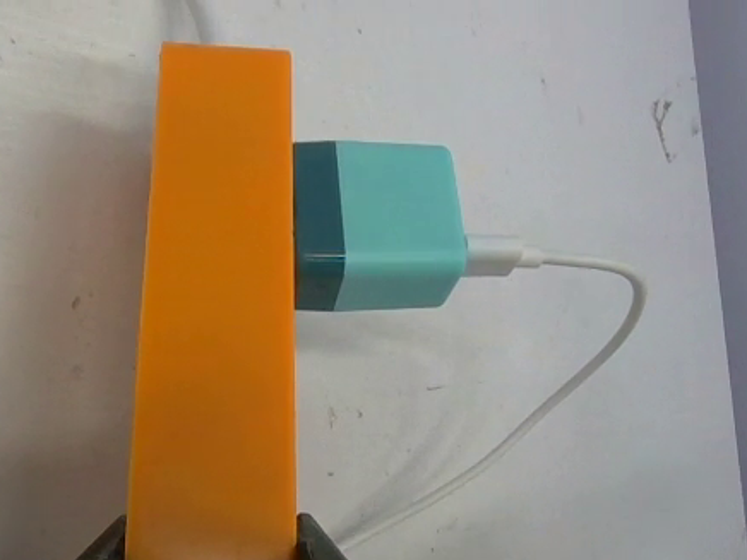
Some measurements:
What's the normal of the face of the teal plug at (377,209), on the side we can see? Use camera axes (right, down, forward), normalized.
x=0.31, y=-0.46, z=-0.83
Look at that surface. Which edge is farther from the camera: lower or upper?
the upper edge
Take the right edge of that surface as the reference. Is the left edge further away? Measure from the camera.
no
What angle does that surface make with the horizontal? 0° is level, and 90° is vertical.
32°
